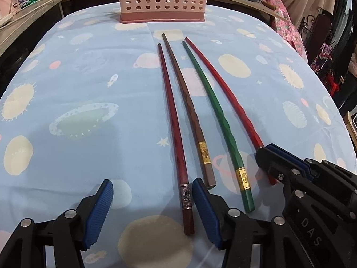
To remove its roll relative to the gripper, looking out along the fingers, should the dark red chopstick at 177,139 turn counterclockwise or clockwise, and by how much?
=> turn it clockwise by 5°
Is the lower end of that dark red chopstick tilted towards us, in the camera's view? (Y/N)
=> Y
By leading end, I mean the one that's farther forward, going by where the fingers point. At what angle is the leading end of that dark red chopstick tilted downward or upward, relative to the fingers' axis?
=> upward by 46°
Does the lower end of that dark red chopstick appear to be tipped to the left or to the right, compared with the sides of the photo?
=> to the right
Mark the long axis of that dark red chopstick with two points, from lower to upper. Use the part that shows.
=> 189,236 and 159,43
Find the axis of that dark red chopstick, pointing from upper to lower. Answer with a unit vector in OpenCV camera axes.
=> [0.15, 0.87, -0.48]
